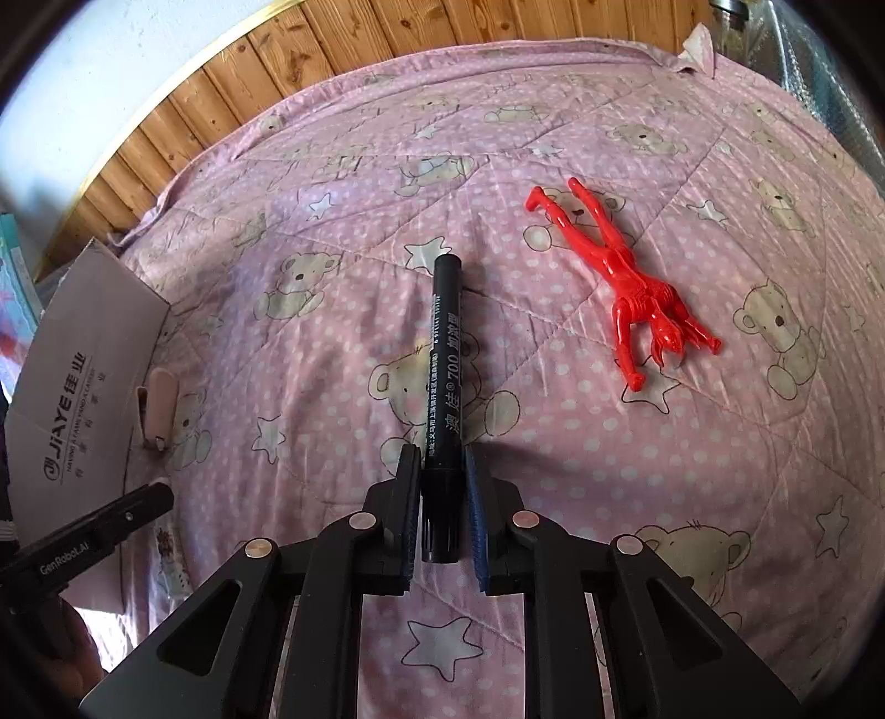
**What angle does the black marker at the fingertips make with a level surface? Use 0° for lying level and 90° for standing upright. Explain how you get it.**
Ends: upper (446, 254); lower (439, 563)
Axis, lower to upper (right, down, forward): x=0.02, y=-0.90, z=0.44
Up: x=-0.26, y=-0.46, z=-0.85
Result: 2°

